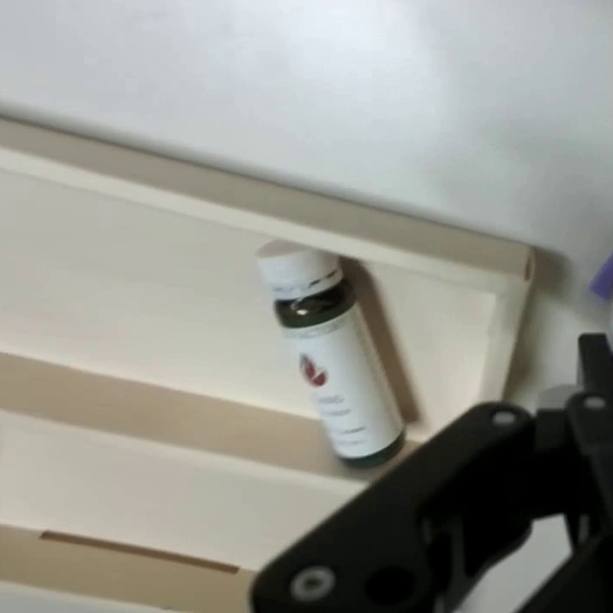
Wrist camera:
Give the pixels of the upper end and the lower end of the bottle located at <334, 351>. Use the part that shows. <286, 237> and <381, 463>
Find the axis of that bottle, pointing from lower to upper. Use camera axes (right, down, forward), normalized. (-0.35, -0.87, -0.34)
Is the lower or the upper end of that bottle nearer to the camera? Upper
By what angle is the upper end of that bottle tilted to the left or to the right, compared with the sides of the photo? Left by 23°
